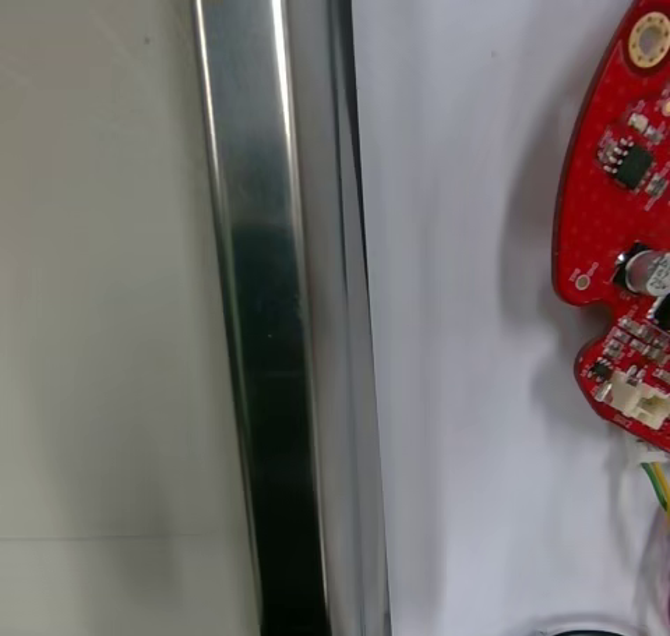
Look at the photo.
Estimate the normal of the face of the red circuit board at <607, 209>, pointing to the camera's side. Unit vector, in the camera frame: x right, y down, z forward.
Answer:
[0.11, 0.17, -0.98]
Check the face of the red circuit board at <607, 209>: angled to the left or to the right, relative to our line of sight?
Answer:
Right
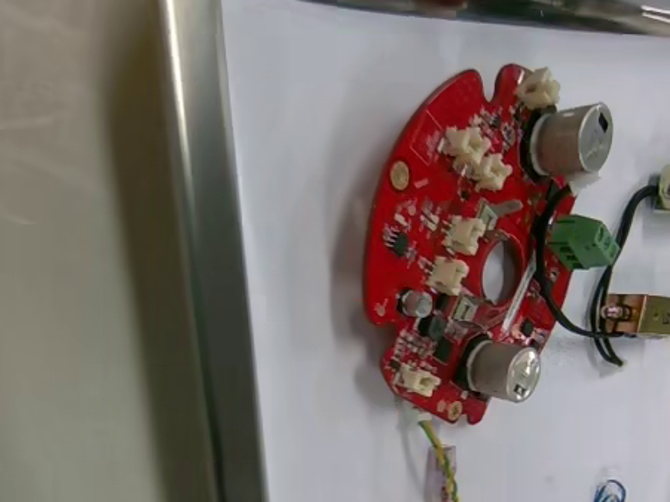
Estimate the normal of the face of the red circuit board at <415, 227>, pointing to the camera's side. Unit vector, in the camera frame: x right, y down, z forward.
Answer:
[0.56, -0.06, -0.83]
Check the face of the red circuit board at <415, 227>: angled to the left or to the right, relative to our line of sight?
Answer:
Right
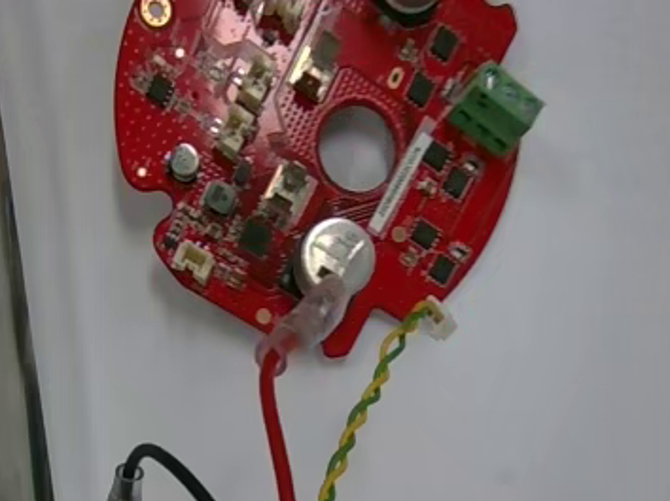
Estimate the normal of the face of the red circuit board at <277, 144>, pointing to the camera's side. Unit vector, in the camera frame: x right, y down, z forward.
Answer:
[0.20, -0.18, -0.96]
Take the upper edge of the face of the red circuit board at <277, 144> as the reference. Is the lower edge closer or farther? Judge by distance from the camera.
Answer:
Closer
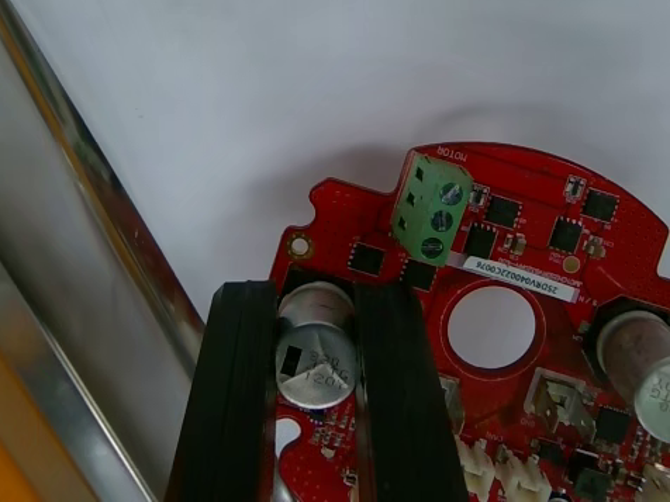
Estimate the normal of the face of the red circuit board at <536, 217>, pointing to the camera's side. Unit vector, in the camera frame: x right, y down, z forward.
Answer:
[0.02, 0.43, -0.90]
